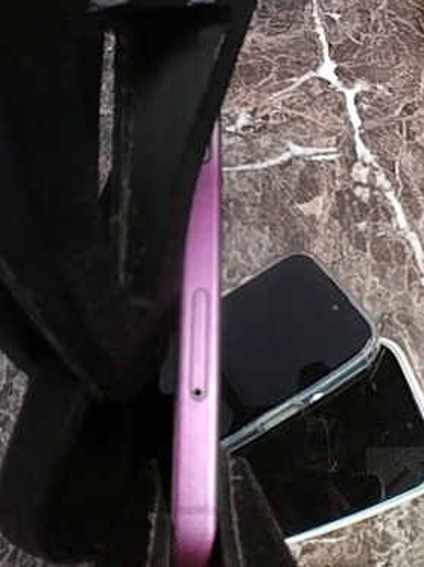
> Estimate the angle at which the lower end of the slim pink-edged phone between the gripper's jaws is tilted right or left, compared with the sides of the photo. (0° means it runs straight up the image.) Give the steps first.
Ends: lower 188,566; upper 208,126
Result: Left by 3 deg.
